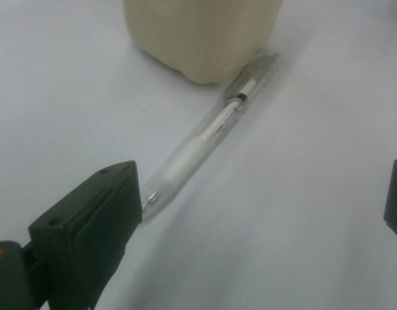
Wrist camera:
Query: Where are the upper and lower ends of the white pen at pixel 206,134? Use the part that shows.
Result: 273,51 and 139,218
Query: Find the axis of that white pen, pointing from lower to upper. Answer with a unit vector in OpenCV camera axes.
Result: [0.54, -0.70, 0.46]
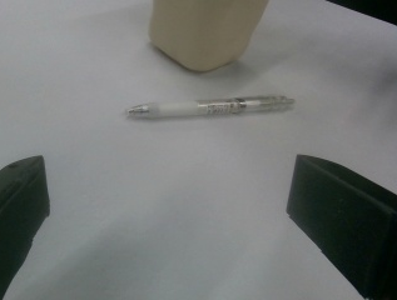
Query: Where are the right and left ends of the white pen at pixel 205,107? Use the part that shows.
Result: 293,101 and 127,113
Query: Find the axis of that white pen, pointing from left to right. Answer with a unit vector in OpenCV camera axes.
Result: [0.88, -0.11, 0.46]
